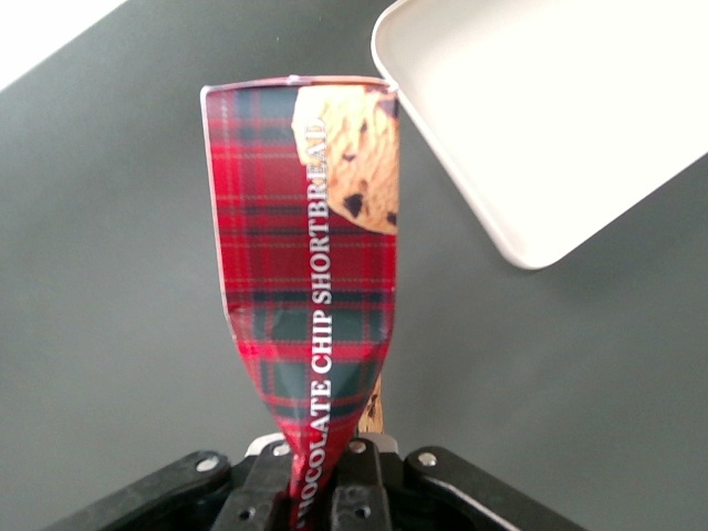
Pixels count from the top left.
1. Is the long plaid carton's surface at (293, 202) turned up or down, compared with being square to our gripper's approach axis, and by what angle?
down by 4°
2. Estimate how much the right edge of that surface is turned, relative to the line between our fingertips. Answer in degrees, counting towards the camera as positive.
0
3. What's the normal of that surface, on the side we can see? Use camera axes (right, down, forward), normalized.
x=0.00, y=0.22, z=-0.97
